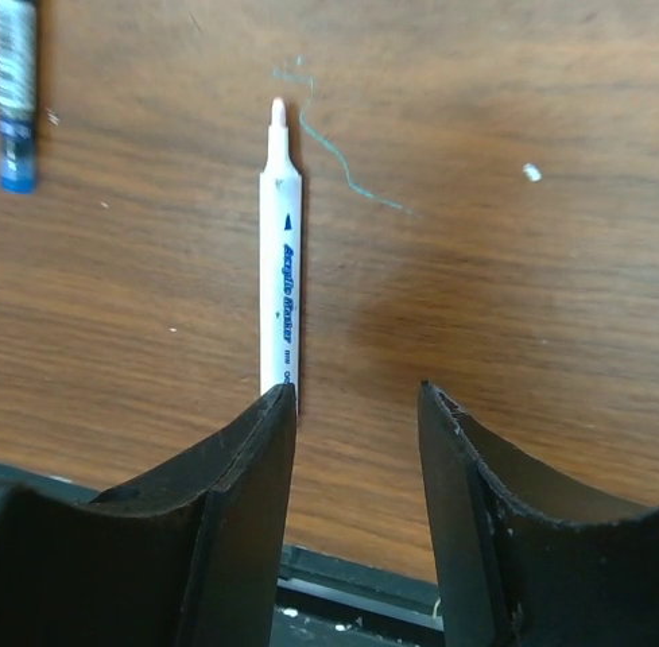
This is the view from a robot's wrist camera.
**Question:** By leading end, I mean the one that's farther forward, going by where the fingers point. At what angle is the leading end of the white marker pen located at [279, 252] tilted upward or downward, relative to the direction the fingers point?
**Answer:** 63 degrees upward

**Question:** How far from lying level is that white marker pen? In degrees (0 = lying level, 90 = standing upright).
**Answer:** 1 degree

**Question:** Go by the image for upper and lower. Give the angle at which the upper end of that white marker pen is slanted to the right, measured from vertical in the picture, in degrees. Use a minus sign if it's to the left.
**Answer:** -1

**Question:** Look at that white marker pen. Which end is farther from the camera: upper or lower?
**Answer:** The lower end

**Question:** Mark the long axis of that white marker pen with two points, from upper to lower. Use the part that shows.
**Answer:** [277, 98] and [282, 396]

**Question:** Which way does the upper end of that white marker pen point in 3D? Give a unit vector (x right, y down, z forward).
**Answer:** [0.02, -0.92, -0.38]

